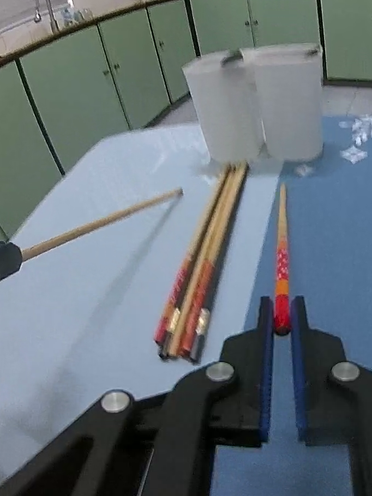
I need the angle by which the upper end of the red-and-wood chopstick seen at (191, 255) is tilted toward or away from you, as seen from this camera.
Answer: 42° away
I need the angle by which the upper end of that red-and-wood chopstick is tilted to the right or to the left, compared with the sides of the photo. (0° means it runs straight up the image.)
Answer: 21° right
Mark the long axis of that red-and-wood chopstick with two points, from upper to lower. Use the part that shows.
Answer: (228, 165) and (158, 345)
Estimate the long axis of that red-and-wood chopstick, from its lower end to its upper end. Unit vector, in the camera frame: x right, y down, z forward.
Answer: (0.30, -0.72, 0.63)
